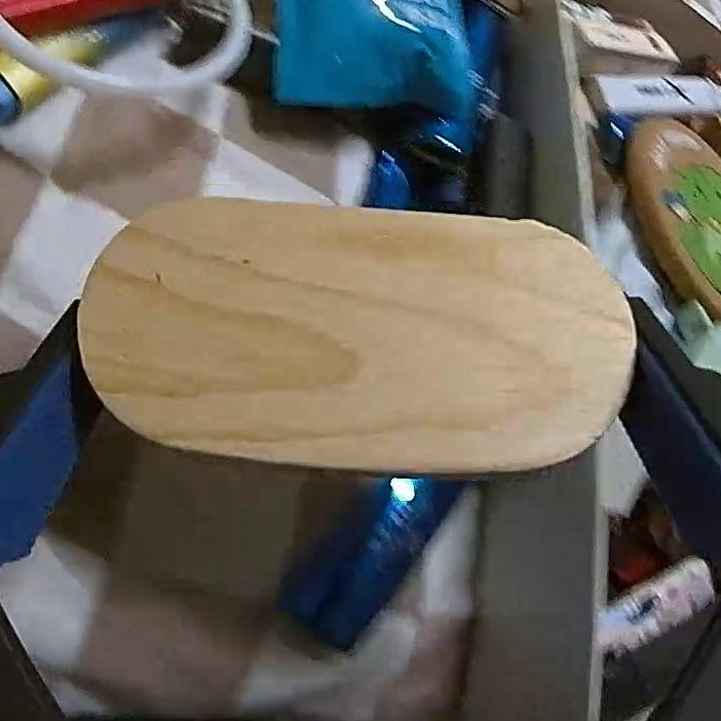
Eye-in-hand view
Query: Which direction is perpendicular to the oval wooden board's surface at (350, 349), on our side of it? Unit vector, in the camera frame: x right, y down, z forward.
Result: (0.04, -0.21, -0.98)
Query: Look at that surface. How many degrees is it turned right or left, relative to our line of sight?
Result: 2° right
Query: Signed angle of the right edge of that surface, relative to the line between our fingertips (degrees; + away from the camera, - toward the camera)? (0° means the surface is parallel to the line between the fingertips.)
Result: 1
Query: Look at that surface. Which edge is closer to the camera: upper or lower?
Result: lower
